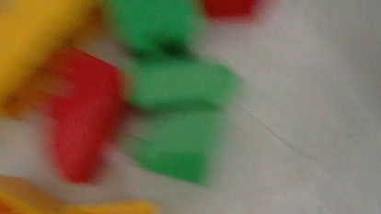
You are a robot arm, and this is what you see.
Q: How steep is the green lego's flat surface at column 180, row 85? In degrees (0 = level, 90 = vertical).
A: 0°
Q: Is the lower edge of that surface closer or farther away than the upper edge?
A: closer
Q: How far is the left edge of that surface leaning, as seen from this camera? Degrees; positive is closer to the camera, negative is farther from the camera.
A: 2
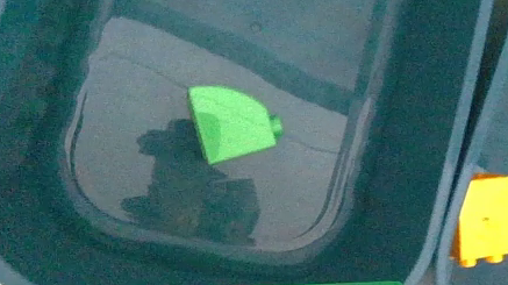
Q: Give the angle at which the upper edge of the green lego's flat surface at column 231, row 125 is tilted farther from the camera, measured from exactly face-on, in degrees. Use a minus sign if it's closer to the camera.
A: 2
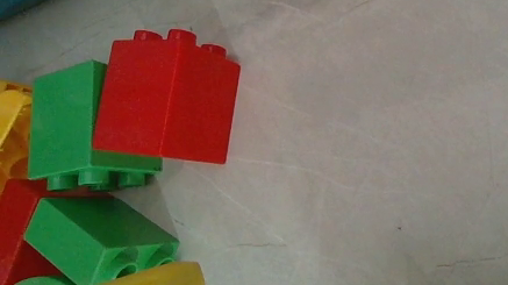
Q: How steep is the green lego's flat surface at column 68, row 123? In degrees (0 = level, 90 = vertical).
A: 1°
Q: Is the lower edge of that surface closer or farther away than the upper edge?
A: closer
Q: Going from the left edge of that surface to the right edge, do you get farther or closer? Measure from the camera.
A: closer
